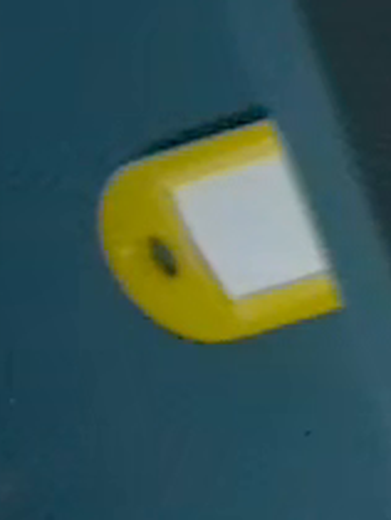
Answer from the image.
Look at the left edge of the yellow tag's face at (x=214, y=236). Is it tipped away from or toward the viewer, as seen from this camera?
away from the viewer

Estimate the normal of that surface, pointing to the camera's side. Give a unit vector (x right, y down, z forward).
x=-0.72, y=0.33, z=-0.61

